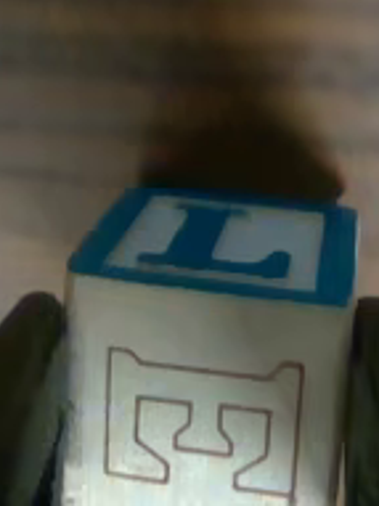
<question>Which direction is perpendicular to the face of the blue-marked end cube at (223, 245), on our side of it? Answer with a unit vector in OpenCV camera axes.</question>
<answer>x=0.05, y=-0.91, z=-0.42</answer>
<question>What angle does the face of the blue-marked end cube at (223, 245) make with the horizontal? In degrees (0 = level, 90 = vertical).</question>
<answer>67 degrees.</answer>
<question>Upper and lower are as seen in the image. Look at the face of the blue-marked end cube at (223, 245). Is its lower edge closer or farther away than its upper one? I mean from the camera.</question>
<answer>Closer.</answer>
